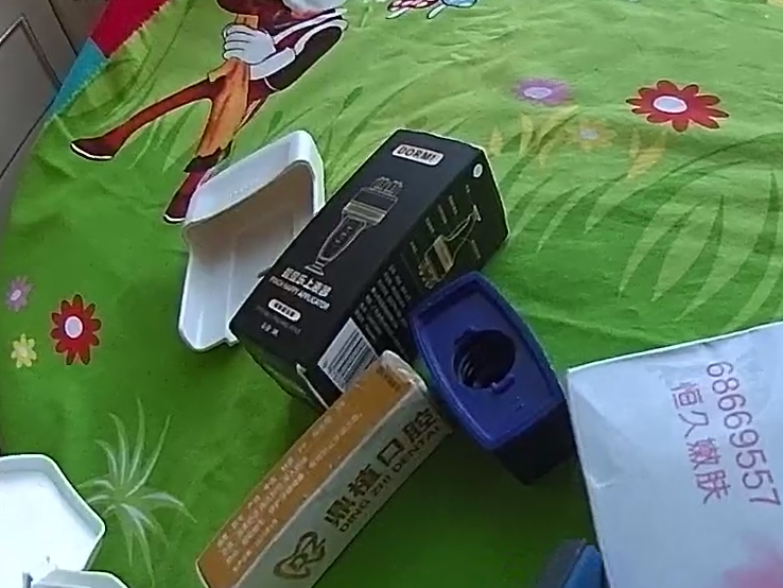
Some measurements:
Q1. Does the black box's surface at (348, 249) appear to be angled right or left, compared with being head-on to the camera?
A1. left

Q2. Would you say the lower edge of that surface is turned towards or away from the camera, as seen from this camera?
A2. towards

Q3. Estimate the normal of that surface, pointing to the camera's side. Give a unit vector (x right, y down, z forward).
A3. [-0.40, -0.60, -0.69]

